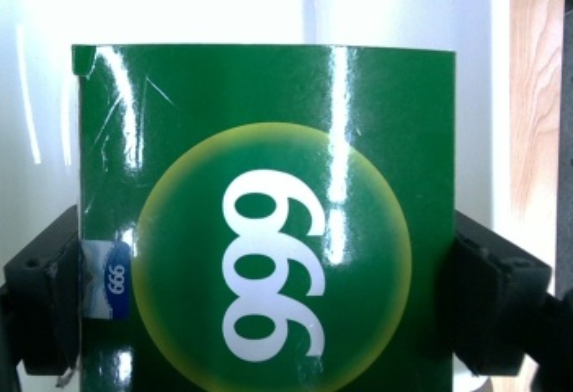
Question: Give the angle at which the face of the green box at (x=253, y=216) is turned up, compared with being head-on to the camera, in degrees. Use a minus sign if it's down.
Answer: -6

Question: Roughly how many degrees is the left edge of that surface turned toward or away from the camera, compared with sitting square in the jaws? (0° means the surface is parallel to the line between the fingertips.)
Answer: toward the camera by 1 degree

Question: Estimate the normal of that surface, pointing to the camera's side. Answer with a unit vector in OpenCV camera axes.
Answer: [0.19, 0.05, -0.98]

